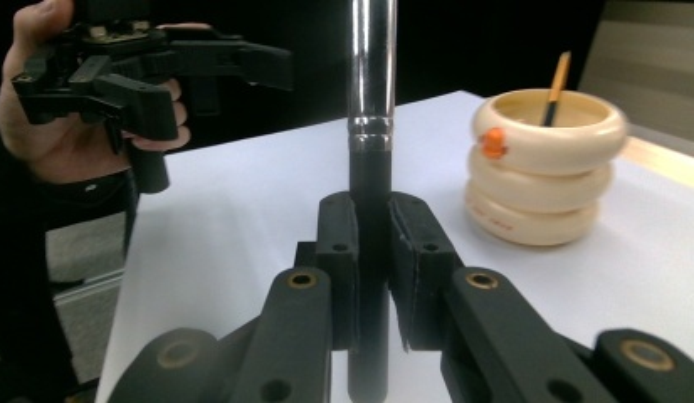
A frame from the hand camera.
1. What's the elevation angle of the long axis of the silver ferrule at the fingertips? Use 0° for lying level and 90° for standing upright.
61 deg.
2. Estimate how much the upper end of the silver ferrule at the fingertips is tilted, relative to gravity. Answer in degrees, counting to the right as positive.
6
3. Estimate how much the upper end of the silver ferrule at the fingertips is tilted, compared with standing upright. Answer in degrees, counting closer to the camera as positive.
-28
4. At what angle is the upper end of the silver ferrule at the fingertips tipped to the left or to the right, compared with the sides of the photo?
2 deg to the right.
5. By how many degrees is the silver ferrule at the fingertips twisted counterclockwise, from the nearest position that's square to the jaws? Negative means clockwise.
-2
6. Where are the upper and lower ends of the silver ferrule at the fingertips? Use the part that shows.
(x=375, y=0) and (x=369, y=152)
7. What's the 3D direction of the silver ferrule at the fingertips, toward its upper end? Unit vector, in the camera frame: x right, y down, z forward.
x=0.04, y=-0.99, z=-0.11
